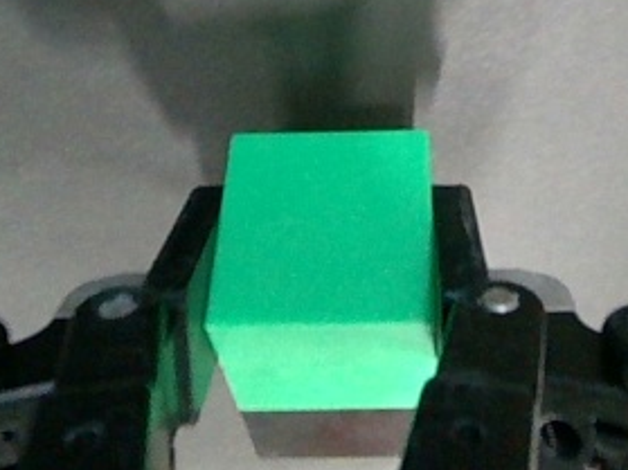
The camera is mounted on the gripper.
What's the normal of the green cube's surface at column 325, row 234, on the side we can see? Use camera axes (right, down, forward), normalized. (-0.07, -0.48, -0.88)
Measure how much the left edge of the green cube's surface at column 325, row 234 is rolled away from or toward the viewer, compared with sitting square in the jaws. Toward the viewer by 1°.
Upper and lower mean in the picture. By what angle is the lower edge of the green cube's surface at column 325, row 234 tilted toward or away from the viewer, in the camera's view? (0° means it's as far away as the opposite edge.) Toward the viewer by 28°.
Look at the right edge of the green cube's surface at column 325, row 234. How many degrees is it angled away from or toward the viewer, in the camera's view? Toward the viewer by 4°.
